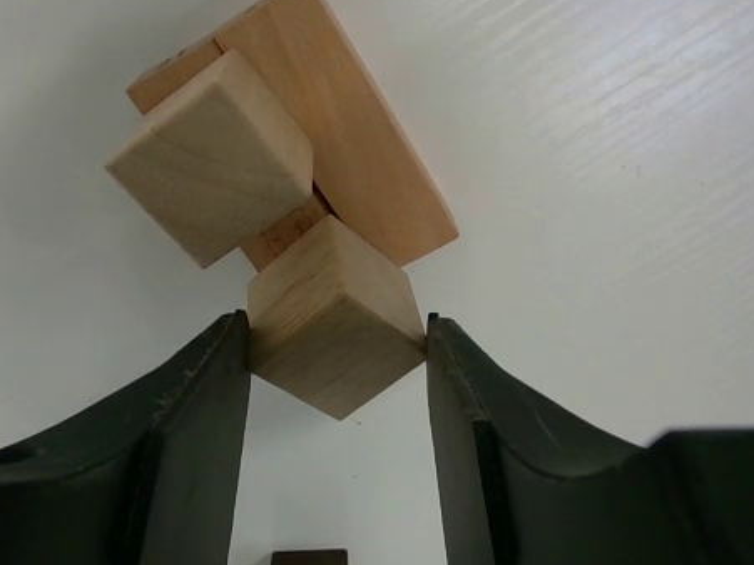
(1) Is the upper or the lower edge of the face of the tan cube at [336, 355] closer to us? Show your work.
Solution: Normal (right, down, forward): (0.13, 0.61, -0.78)
Result: Upper.
